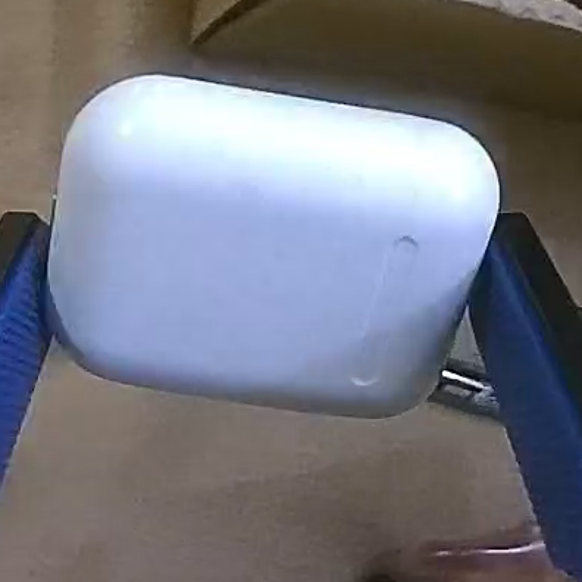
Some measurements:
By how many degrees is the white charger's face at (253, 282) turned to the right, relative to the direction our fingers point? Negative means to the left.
-1
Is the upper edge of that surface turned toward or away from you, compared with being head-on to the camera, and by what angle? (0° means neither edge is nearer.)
26° toward me.
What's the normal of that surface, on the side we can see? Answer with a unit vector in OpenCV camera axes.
x=0.02, y=0.44, z=-0.90
